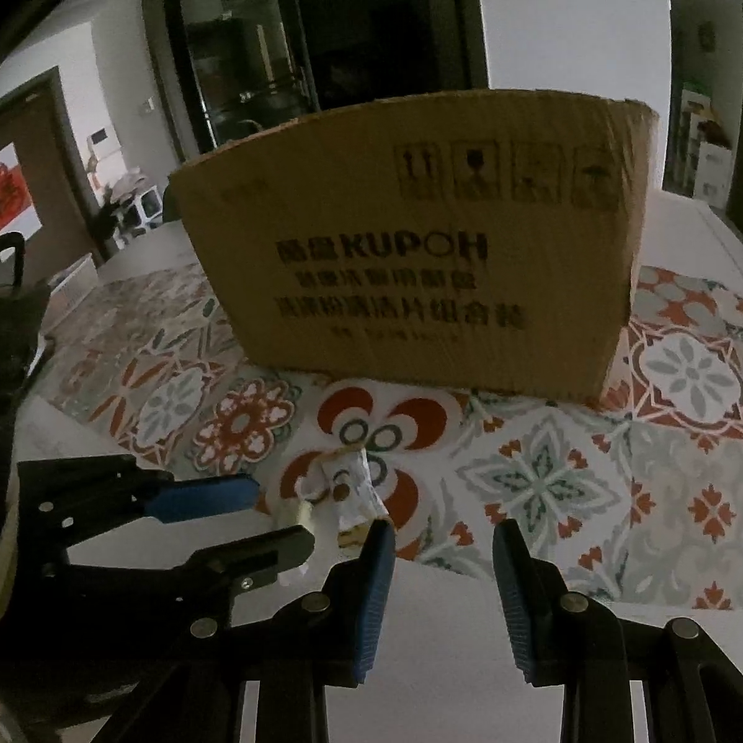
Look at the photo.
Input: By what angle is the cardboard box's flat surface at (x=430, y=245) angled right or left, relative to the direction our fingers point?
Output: 18° left
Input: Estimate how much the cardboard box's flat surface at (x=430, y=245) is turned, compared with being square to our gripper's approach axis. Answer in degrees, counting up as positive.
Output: -39
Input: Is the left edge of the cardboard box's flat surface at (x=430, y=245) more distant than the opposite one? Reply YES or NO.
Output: YES
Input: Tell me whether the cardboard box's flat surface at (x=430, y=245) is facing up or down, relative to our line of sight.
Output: Down
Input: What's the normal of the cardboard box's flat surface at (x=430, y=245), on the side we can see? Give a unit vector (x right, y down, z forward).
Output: (-0.36, 0.70, -0.62)
